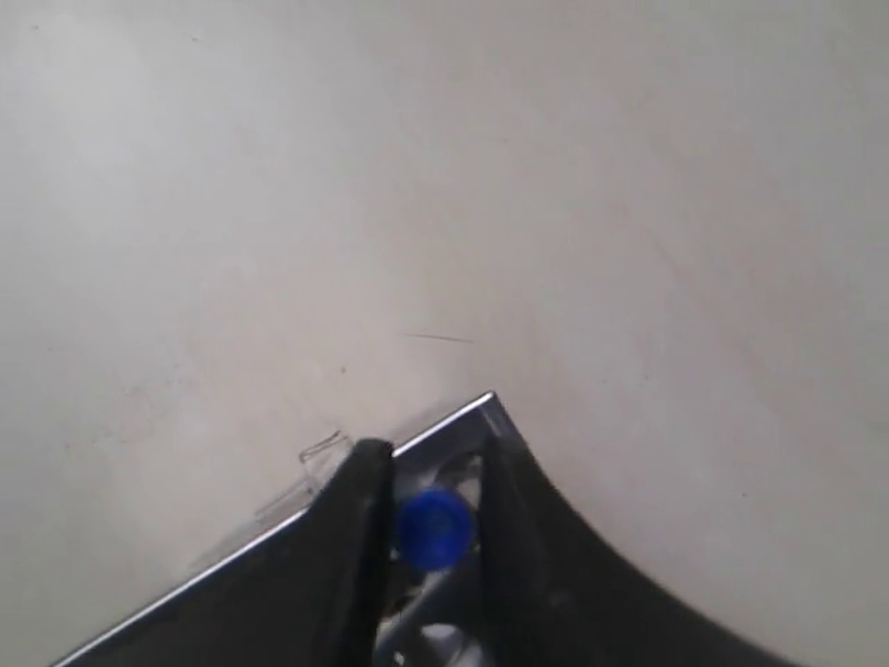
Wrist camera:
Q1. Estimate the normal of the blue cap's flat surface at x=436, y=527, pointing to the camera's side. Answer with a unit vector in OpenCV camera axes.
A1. (-0.01, -0.18, -0.98)

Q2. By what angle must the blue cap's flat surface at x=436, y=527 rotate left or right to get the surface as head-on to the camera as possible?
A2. Turn it 1° right.

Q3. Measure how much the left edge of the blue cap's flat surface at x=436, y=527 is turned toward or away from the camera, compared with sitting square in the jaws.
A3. 2° away.

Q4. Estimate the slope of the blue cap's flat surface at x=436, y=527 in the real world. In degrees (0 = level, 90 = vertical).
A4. 6°.

